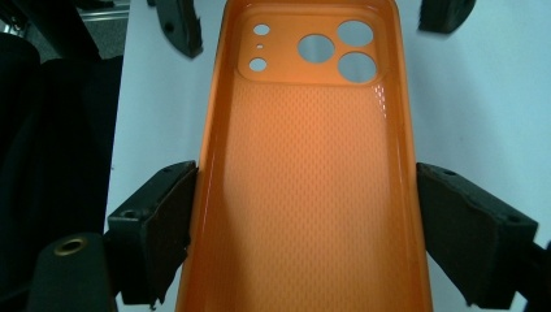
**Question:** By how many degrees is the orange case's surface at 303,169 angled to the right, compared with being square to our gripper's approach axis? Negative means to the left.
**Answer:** -2

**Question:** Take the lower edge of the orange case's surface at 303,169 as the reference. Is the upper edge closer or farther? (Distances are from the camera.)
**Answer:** farther

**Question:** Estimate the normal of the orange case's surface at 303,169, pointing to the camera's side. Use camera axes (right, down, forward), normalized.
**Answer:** [-0.02, -0.34, -0.94]

